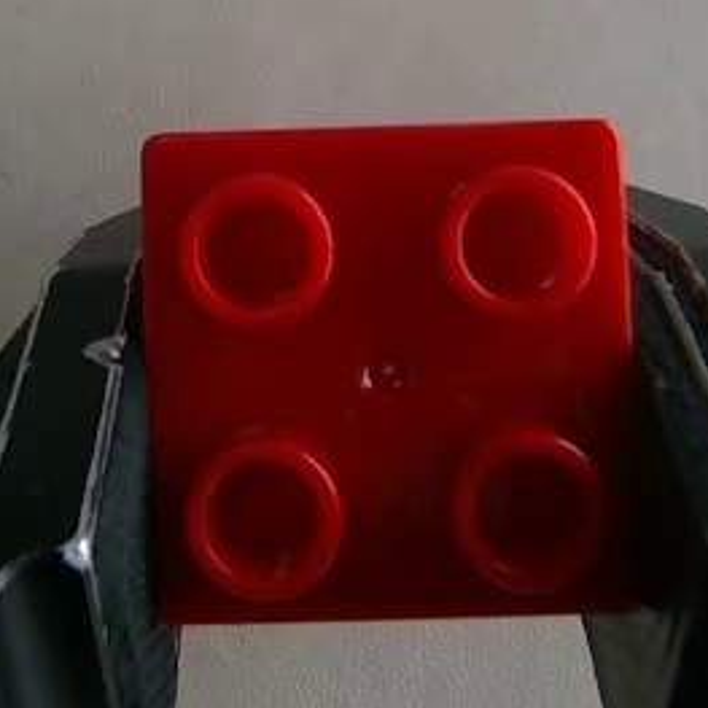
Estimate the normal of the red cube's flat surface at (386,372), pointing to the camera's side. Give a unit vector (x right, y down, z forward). [0.03, 0.17, -0.98]
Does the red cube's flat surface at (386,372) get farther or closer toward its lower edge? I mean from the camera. Farther.
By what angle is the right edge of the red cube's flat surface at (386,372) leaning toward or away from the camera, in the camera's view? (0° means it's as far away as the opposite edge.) 4° away from the camera.
